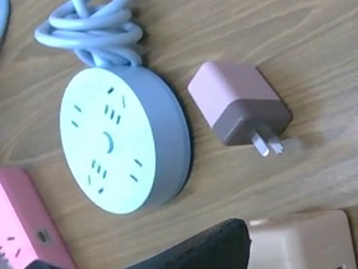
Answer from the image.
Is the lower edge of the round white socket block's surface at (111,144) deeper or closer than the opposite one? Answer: Deeper.
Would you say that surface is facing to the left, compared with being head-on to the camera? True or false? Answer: True.
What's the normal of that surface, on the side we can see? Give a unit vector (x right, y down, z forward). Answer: x=-0.76, y=0.14, z=-0.63
